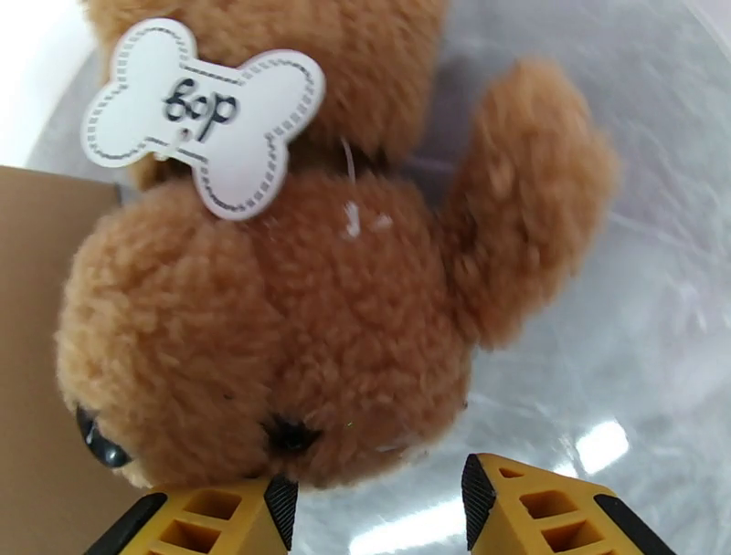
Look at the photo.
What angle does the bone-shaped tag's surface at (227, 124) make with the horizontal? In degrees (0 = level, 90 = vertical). 19°.
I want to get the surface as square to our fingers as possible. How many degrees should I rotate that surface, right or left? Turn it 2° left.
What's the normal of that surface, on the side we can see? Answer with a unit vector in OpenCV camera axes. [0.00, 0.14, -0.99]
